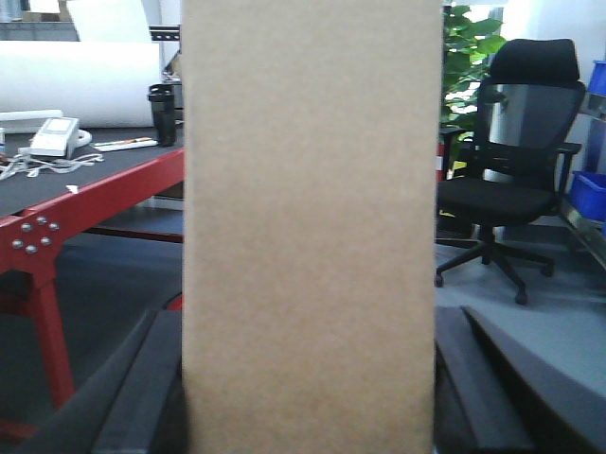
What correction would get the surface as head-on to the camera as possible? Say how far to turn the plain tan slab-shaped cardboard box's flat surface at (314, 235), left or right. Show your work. Normal (right, down, forward): x=0.02, y=0.07, z=-1.00
Result: Turn it left by 2°
